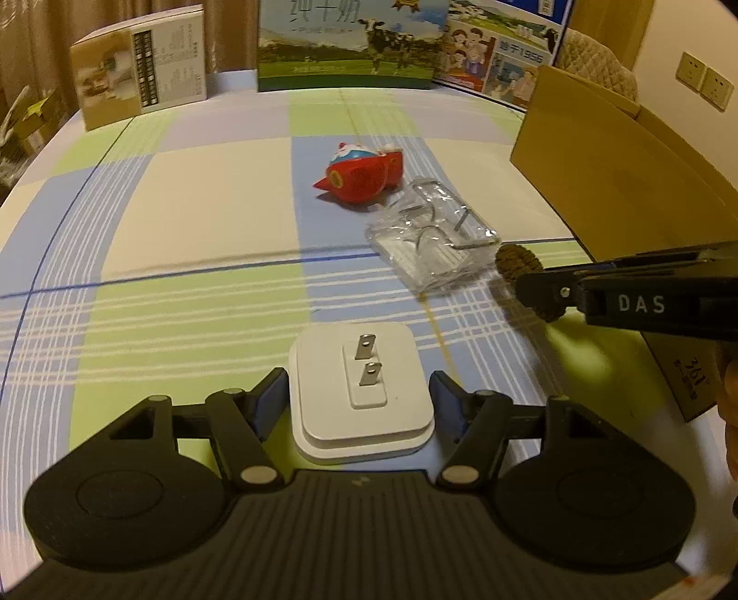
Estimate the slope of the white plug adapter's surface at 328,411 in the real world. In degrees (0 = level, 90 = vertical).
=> 4°
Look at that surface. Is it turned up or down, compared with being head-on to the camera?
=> up
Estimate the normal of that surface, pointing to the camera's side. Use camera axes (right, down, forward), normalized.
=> x=0.12, y=-0.64, z=-0.76
